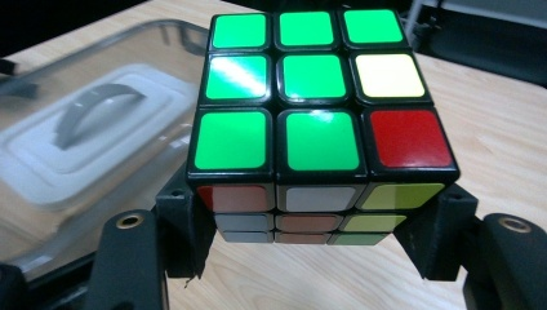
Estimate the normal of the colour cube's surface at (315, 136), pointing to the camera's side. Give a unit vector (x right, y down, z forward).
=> x=-0.05, y=-0.42, z=-0.90
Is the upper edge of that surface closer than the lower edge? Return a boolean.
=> False
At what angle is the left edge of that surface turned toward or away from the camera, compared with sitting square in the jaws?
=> Away by 3°.
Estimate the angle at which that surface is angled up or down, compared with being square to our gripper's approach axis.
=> Up by 43°.
